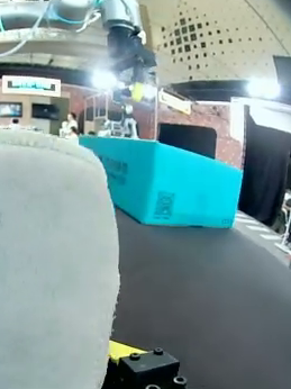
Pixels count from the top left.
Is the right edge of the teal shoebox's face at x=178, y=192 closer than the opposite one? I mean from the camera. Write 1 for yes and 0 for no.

0

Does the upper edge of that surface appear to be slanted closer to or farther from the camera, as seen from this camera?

Closer to the camera

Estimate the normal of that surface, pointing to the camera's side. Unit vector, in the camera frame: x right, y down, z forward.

x=0.57, y=0.26, z=-0.78

